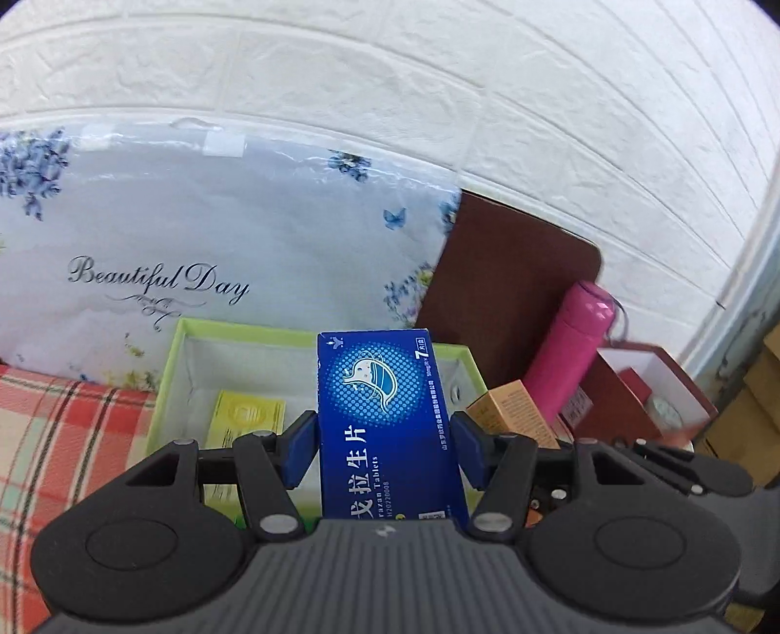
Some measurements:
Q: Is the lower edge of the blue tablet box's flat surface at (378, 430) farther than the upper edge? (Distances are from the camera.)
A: No.
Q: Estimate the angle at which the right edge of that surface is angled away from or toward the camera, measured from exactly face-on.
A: 2° away from the camera.
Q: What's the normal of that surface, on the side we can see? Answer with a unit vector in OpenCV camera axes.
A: x=0.06, y=-0.61, z=-0.79
